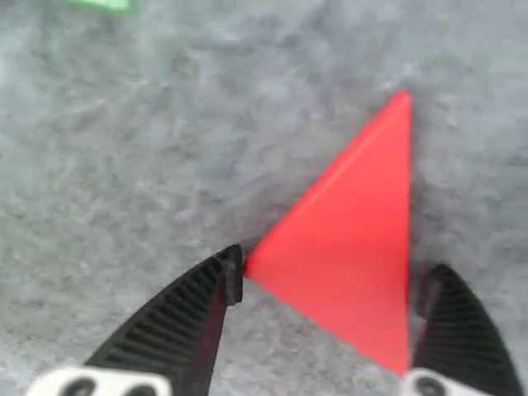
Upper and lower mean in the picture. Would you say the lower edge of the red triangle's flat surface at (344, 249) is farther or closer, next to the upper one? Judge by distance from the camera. farther
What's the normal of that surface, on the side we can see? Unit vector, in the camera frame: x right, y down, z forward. (-0.12, 0.44, -0.89)
